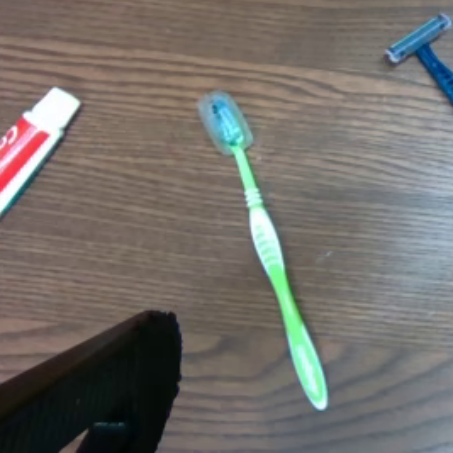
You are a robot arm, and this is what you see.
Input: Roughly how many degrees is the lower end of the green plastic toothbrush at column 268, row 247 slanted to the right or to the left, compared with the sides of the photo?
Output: 18 degrees right.
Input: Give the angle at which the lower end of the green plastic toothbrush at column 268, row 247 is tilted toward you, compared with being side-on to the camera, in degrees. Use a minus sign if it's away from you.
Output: 3
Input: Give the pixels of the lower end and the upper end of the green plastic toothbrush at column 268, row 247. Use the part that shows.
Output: column 321, row 410 and column 218, row 90
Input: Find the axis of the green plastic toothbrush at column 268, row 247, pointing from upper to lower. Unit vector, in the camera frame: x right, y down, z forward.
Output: x=0.30, y=0.95, z=-0.11
